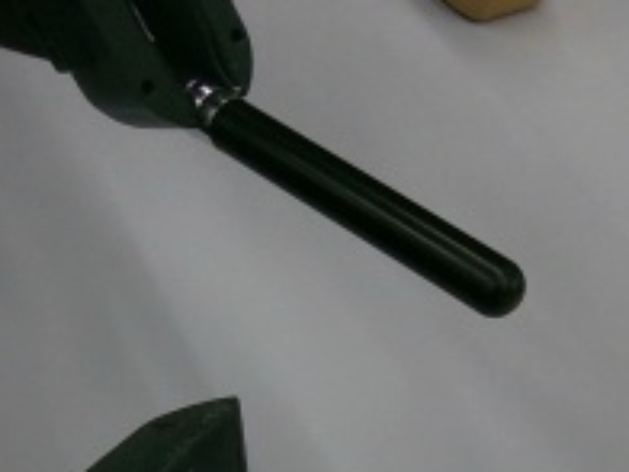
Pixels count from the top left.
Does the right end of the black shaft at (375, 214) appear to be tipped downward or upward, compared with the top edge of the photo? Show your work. Ends: right (518, 303); left (214, 114)
Result: Down.
